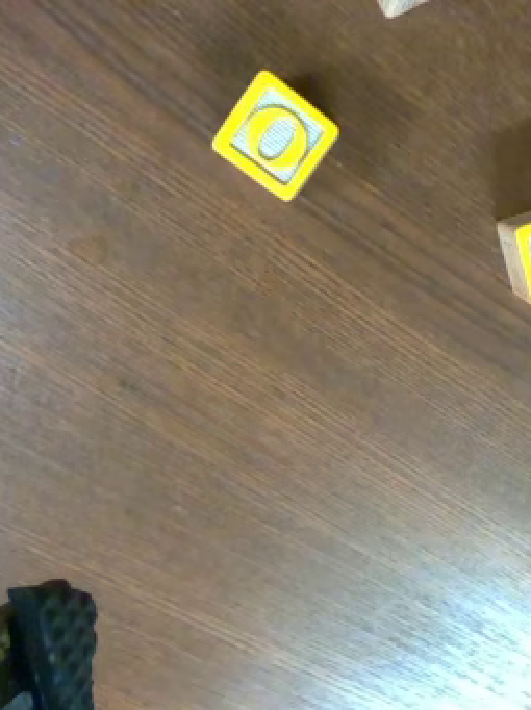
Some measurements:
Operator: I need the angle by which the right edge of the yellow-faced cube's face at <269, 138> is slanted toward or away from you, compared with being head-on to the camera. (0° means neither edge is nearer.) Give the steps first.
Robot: Normal (right, down, forward): (-0.08, 0.26, -0.96)
Result: 4 deg toward
